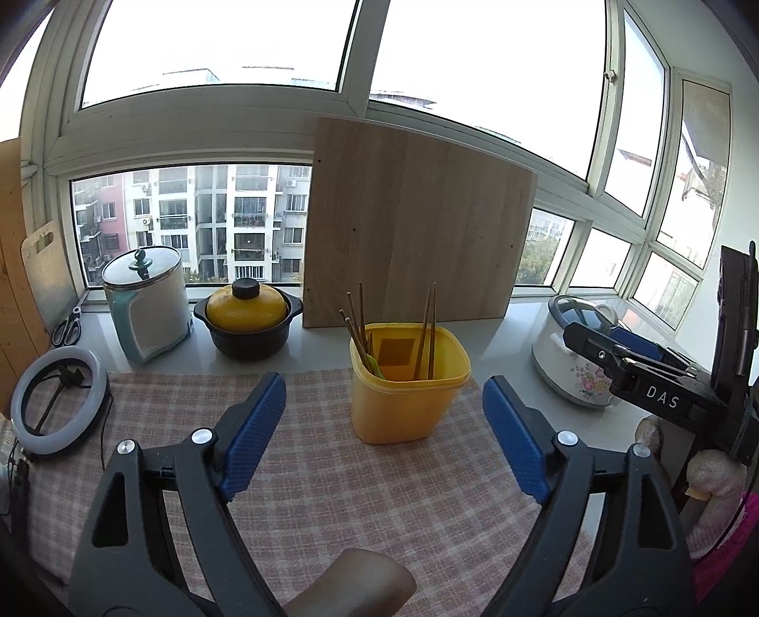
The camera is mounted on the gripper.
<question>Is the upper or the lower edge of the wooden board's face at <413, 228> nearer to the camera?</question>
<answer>The upper edge</answer>
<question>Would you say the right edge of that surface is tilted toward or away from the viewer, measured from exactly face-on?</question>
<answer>Away from the viewer</answer>
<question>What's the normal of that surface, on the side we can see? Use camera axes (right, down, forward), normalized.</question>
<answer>x=0.33, y=0.43, z=-0.84</answer>
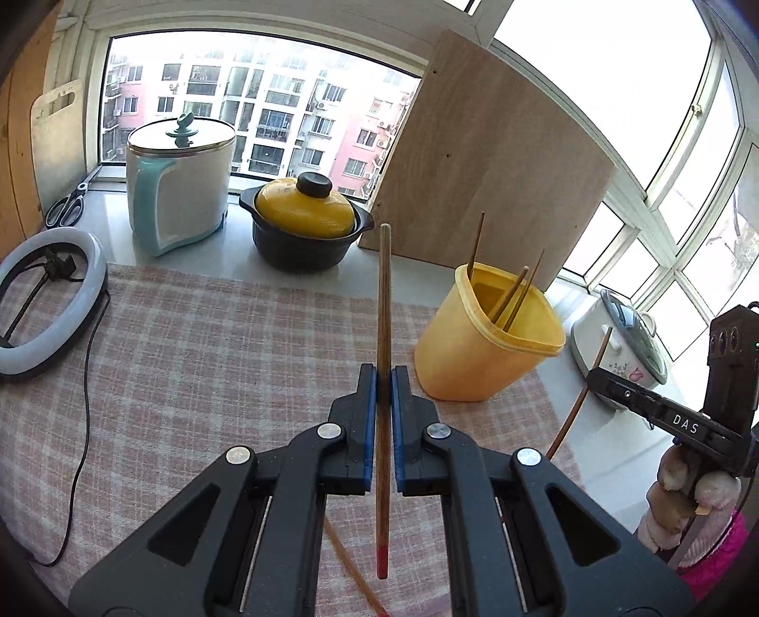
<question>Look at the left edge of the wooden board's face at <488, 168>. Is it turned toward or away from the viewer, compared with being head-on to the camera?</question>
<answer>Toward the viewer</answer>
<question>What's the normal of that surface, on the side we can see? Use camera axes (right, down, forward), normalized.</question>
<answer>x=0.22, y=0.66, z=-0.72</answer>
